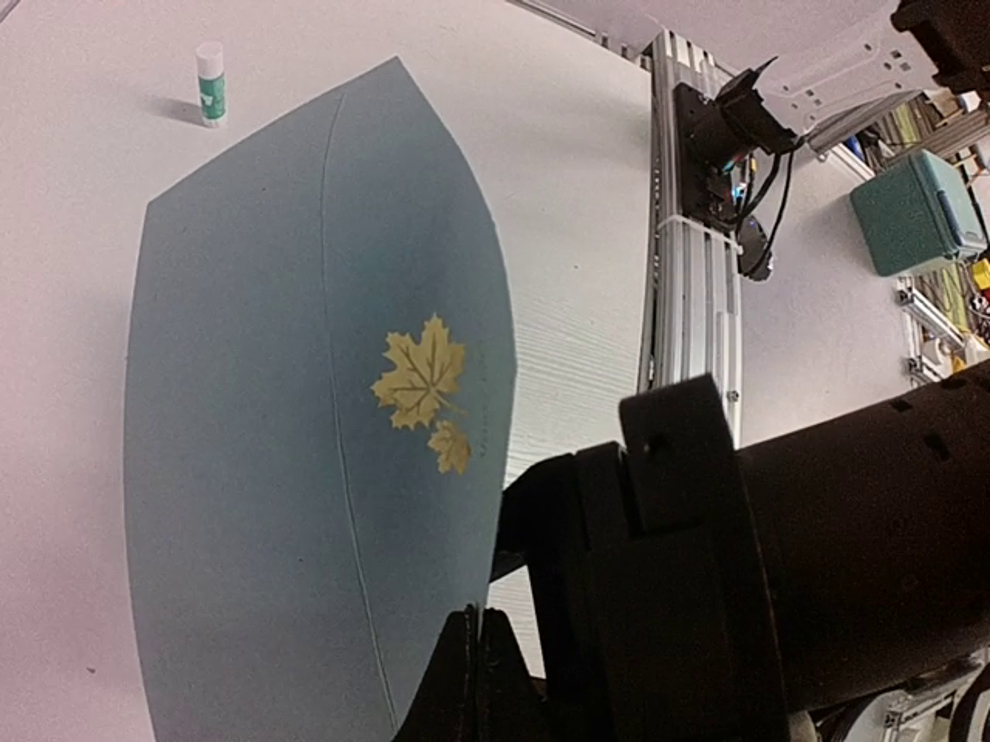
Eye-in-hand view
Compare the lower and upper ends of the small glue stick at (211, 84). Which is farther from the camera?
Lower

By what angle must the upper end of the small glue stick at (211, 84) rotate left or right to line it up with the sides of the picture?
Turn it 4 degrees right

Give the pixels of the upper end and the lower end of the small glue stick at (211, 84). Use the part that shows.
(209, 42) and (215, 127)

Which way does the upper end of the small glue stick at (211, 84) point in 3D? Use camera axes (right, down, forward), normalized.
x=0.37, y=-0.23, z=-0.90

